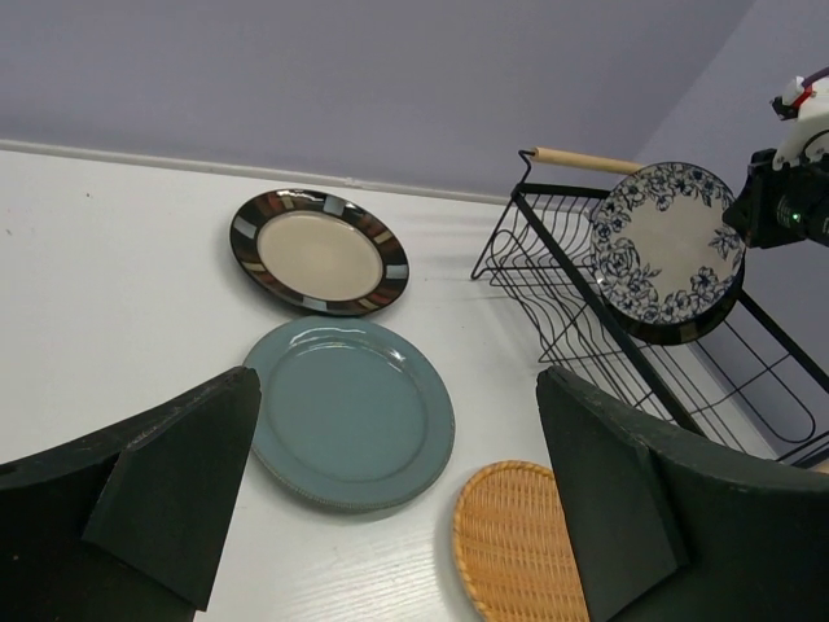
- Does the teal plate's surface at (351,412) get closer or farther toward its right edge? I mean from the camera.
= farther
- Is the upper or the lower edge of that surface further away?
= upper
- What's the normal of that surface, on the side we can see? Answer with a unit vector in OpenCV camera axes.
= (0.35, -0.66, -0.67)
